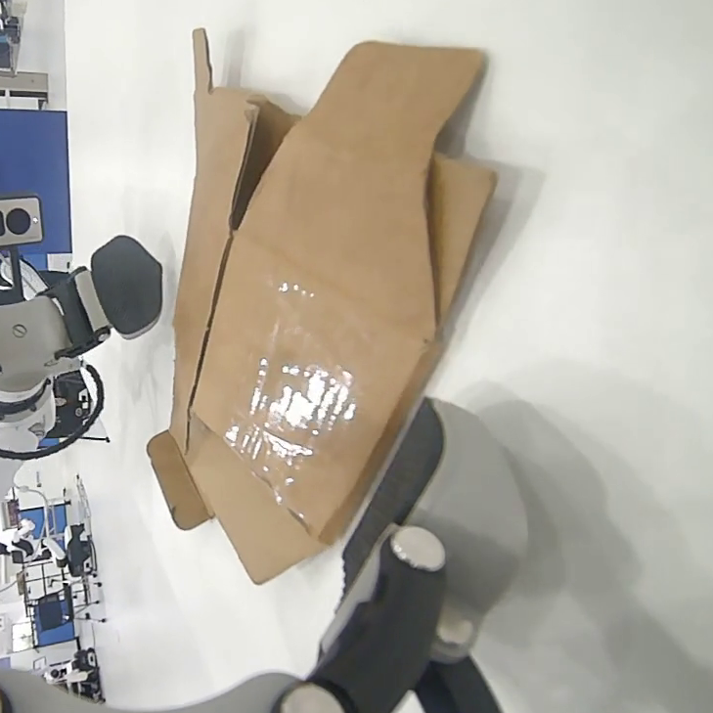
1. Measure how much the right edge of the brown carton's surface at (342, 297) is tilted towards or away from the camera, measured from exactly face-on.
39 degrees towards.
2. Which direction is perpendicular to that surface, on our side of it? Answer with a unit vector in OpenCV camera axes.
(-0.60, 0.06, -0.79)
